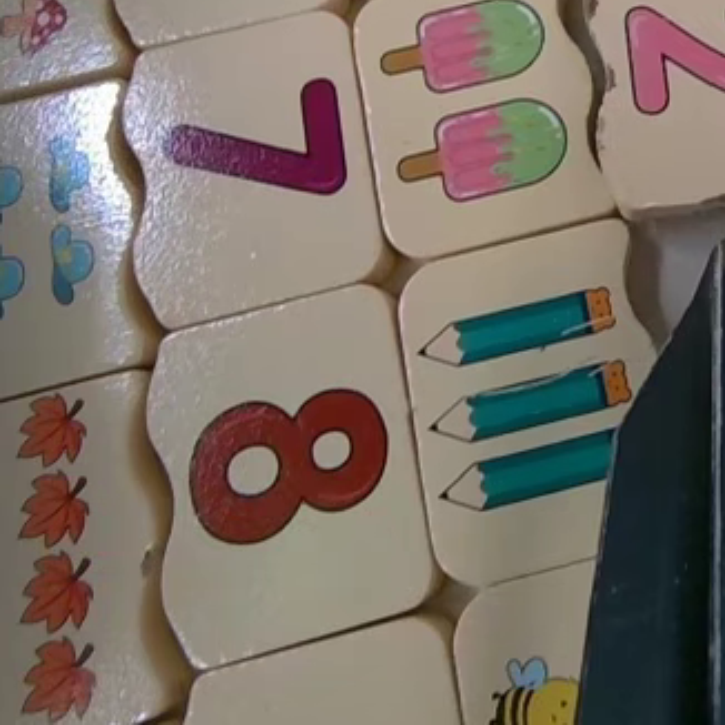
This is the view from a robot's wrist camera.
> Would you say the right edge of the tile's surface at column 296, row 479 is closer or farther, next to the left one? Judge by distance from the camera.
closer
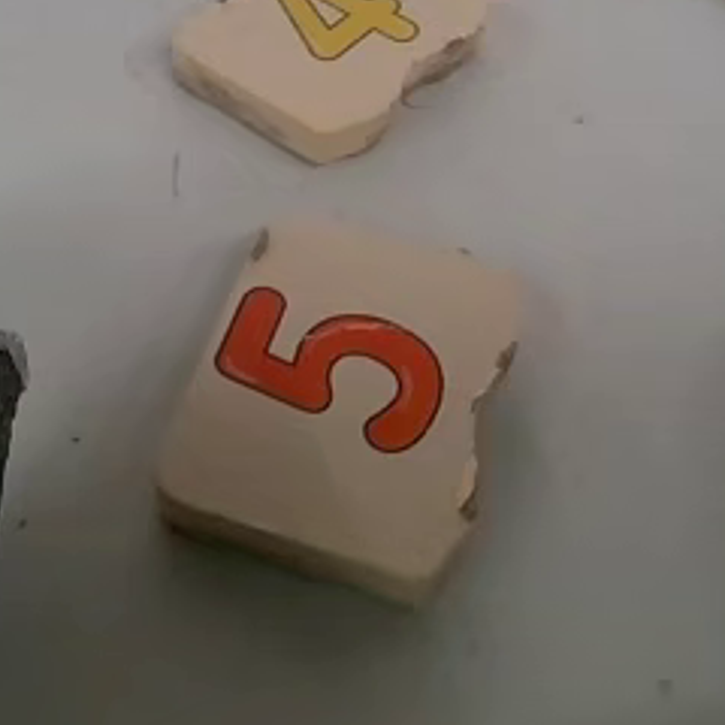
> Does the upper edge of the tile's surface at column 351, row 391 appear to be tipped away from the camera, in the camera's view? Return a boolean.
true
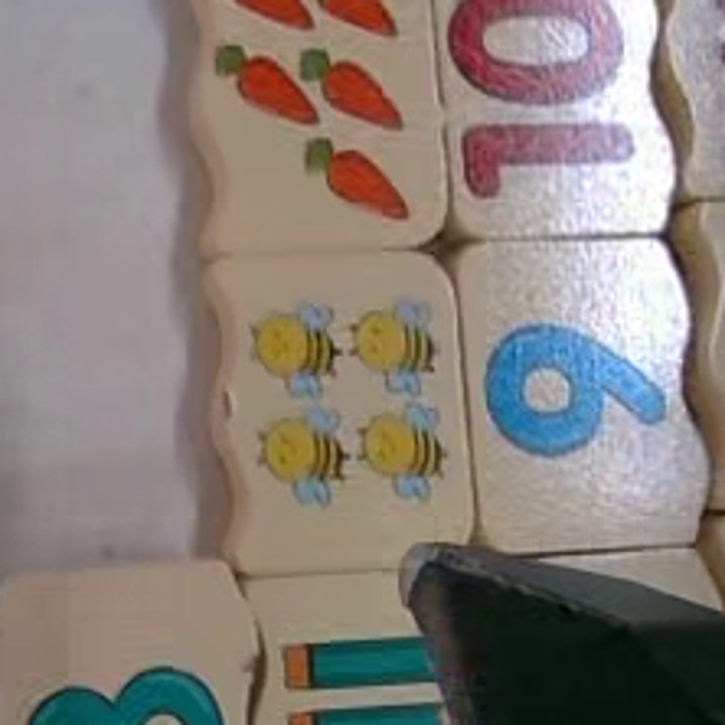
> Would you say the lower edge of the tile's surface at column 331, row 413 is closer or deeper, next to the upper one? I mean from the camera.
closer
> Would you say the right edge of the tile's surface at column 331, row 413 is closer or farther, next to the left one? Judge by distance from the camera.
farther
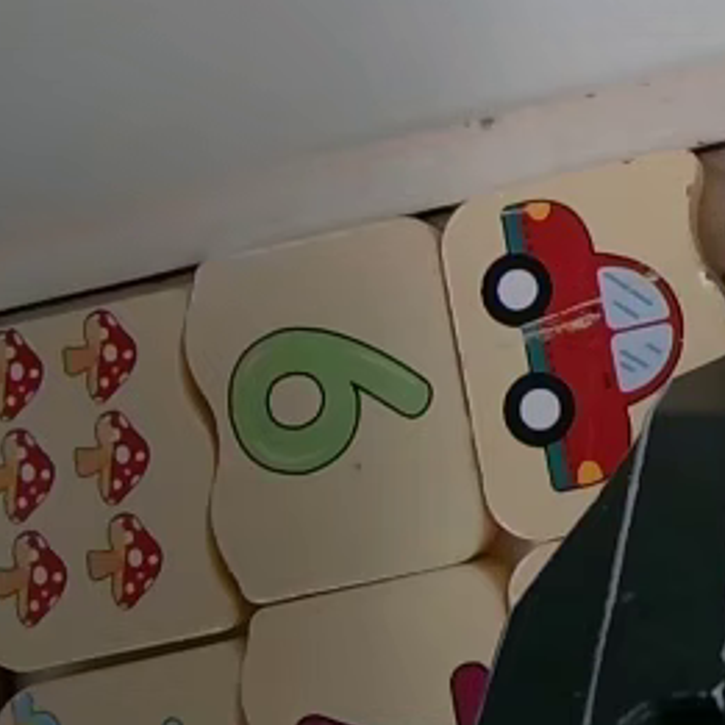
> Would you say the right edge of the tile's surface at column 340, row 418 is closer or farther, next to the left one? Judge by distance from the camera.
closer
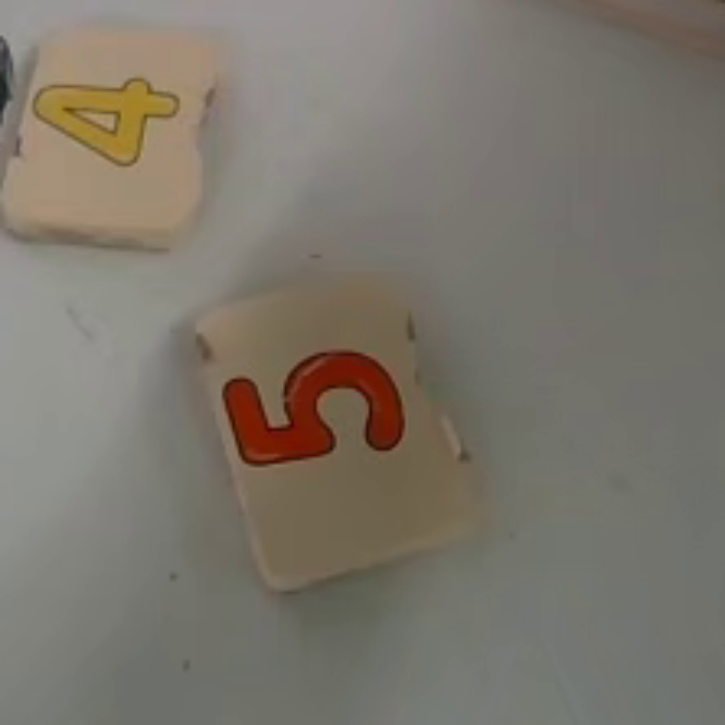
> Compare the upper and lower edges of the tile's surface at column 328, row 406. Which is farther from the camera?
the upper edge
